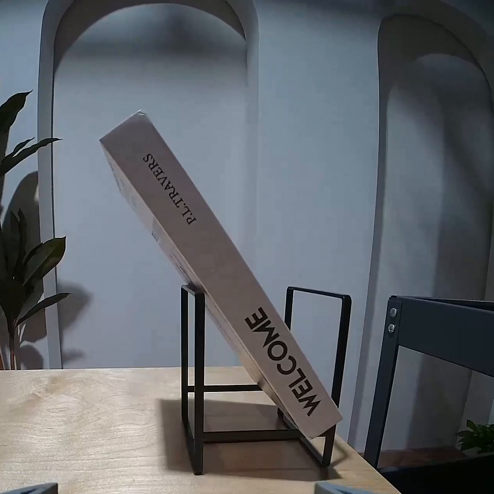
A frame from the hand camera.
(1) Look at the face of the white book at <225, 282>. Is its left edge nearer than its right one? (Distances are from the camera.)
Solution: yes
